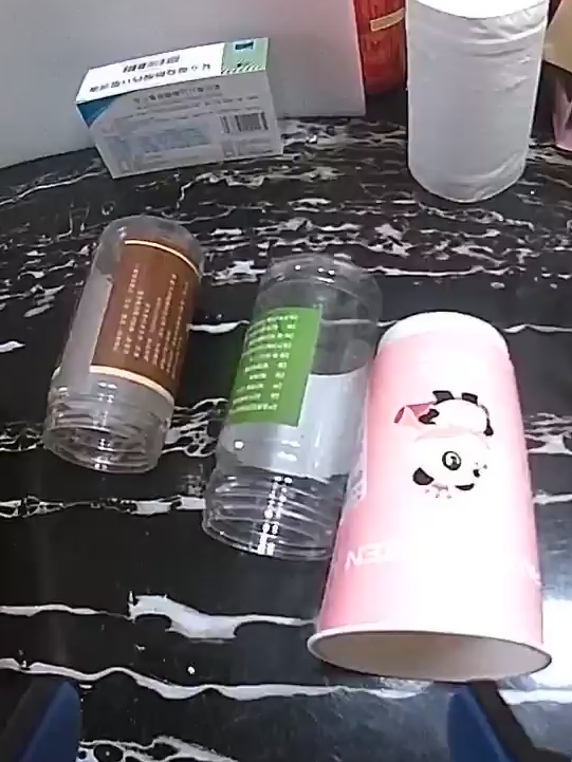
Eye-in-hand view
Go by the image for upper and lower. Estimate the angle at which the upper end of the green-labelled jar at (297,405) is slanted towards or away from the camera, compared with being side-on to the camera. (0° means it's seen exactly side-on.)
27 degrees away.
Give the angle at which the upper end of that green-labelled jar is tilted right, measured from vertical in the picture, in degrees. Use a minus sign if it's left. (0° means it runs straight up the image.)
13
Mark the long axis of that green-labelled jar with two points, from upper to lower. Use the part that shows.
(330,256) and (263,555)
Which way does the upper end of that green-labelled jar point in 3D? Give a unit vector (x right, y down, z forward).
x=0.20, y=-0.87, z=0.45
